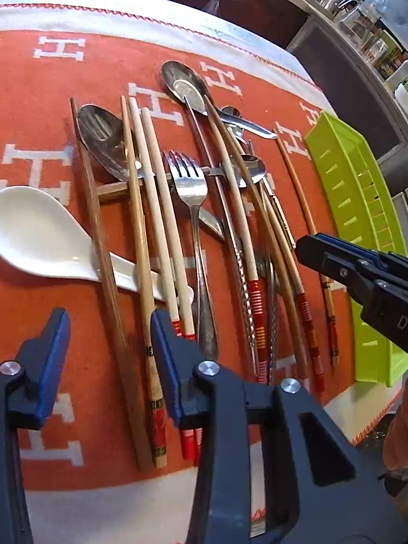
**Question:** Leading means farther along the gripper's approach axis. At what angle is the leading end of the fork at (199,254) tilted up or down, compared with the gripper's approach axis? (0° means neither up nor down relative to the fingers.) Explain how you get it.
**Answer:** Ends: upper (183,148); lower (206,361)
Axis, lower to upper (right, down, forward): [-0.10, -0.99, 0.04]
Fingers: [-0.32, -0.37, 0.87]
Result: 64 deg up

